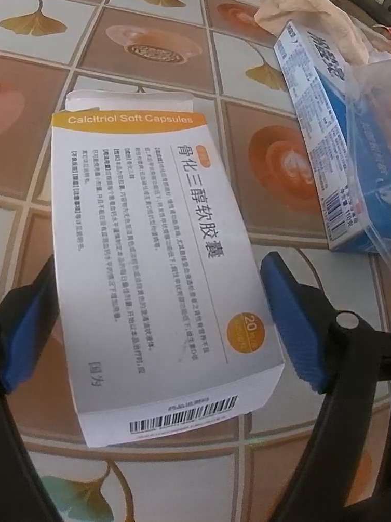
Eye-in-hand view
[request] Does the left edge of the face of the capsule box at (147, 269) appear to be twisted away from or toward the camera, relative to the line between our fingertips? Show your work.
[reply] Normal (right, down, forward): x=0.27, y=-0.37, z=-0.89
Line between the fingertips: x=0.99, y=-0.01, z=0.10
Result: toward the camera
